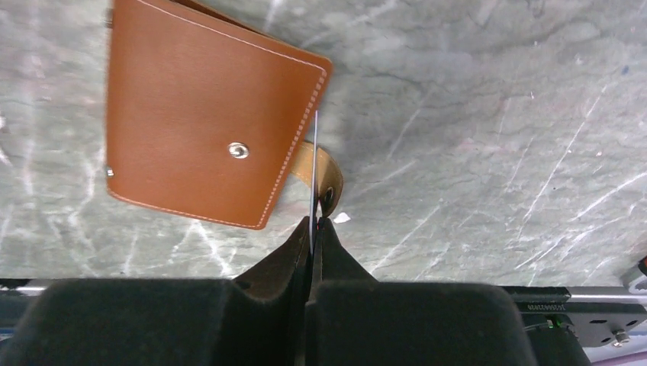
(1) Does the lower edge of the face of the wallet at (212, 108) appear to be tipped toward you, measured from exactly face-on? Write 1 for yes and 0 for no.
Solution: 0
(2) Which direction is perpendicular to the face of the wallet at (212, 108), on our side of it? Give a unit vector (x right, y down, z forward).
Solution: x=0.07, y=0.63, z=-0.77
